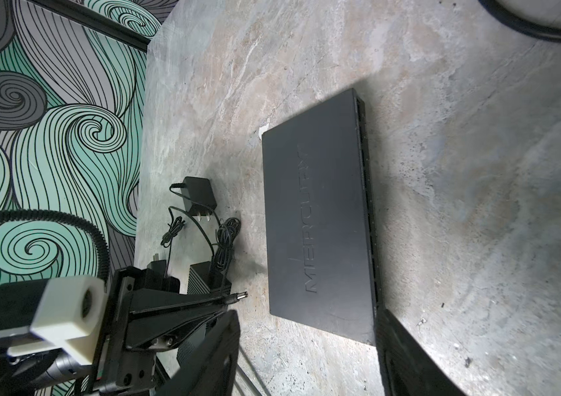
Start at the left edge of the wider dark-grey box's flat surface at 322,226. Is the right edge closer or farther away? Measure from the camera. Closer
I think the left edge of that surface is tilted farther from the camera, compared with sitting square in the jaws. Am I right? Yes
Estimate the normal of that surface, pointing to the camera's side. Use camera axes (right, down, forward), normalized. (-0.75, -0.03, -0.67)
